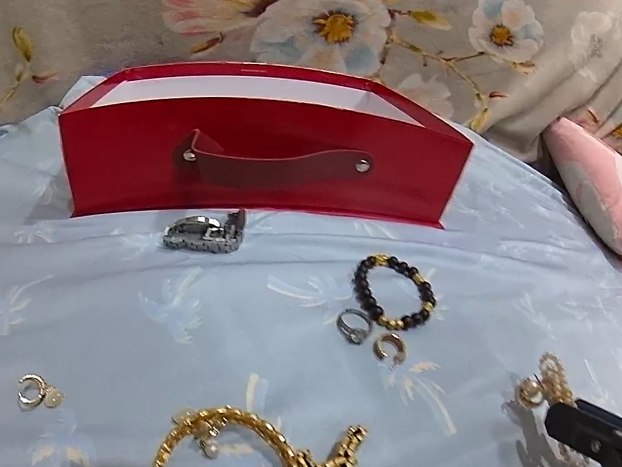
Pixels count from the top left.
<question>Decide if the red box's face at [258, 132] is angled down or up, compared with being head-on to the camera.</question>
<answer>Down</answer>
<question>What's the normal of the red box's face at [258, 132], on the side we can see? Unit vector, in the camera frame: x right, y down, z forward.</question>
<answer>(0.21, 0.55, -0.81)</answer>
